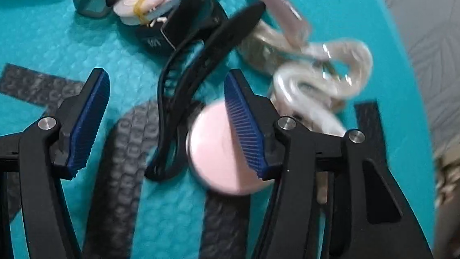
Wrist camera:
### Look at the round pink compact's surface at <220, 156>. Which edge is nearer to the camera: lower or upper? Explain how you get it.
Normal (right, down, forward): (0.23, -0.25, -0.94)
Result: Lower

